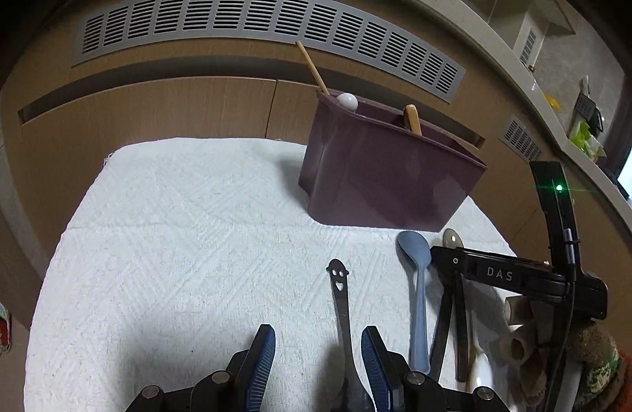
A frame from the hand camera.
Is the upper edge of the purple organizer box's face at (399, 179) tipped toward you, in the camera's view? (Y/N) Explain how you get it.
Normal (right, down, forward): [0.23, 0.63, -0.74]
Result: Y
